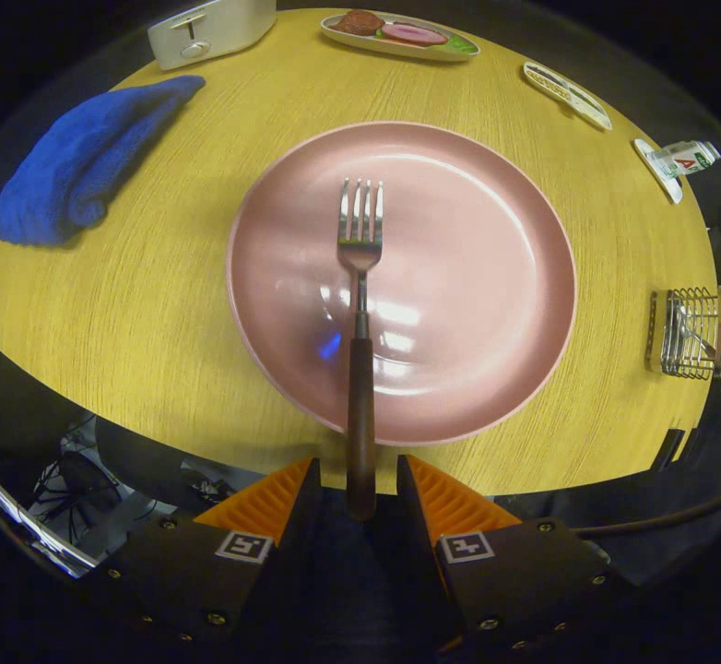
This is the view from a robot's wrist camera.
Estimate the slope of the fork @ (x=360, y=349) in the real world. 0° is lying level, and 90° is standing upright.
20°
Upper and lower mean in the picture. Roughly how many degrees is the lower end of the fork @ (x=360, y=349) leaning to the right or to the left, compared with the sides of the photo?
1° right
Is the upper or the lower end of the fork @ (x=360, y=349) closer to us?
lower
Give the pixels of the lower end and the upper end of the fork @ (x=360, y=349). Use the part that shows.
(x=363, y=520) and (x=360, y=178)
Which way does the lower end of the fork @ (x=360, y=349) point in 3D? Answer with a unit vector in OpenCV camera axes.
[0.01, 0.94, -0.35]
